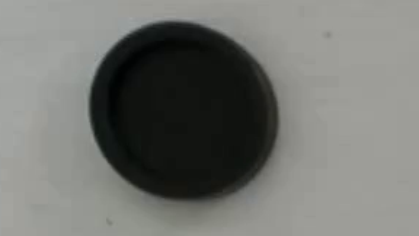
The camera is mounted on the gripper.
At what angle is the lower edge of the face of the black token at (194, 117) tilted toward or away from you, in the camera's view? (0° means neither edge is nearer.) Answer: 7 deg toward me
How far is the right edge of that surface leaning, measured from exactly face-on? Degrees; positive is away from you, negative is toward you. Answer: -18
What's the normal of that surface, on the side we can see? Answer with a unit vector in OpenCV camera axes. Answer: x=-0.30, y=-0.12, z=-0.95
